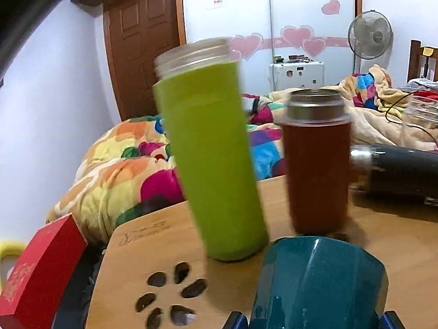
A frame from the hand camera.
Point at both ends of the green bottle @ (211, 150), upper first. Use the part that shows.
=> (194, 42) and (241, 259)
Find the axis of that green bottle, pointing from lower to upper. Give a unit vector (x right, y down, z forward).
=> [-0.23, -0.90, -0.36]
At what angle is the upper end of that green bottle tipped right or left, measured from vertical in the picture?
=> Left by 12°
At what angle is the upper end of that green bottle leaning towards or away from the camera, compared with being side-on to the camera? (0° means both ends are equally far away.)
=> Towards the camera by 22°
